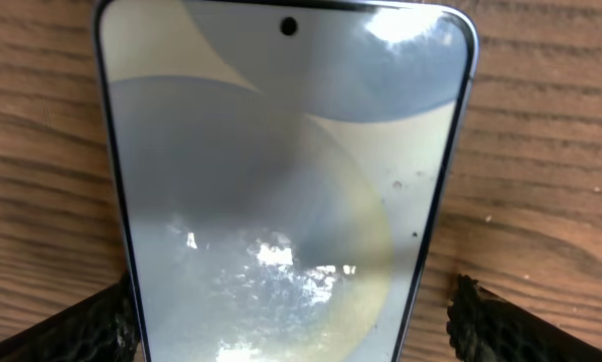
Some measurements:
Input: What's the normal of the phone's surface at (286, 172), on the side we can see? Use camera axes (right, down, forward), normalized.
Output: x=0.03, y=0.36, z=-0.93
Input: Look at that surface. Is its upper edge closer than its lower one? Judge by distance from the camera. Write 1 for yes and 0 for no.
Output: 1
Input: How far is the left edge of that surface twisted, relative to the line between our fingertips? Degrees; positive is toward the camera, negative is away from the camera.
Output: 2
